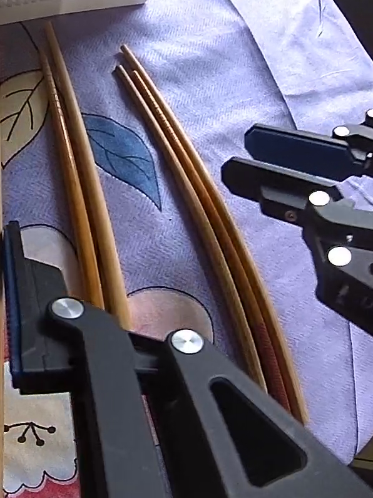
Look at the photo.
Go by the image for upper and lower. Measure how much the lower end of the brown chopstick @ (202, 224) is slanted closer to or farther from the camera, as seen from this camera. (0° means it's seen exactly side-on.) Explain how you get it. Ends: lower (261, 391); upper (119, 64)
Axis, upper to lower (right, down, forward): (0.42, 0.91, 0.07)
Result: farther from the camera by 3 degrees
